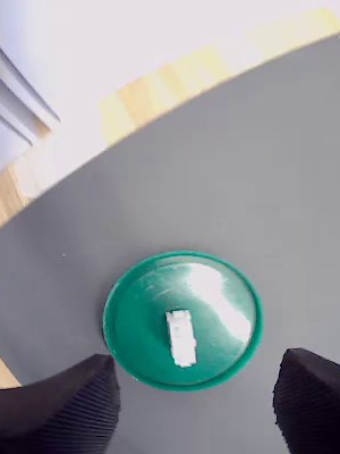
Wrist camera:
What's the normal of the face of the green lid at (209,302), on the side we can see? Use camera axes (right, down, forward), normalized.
(0.01, -0.01, -1.00)
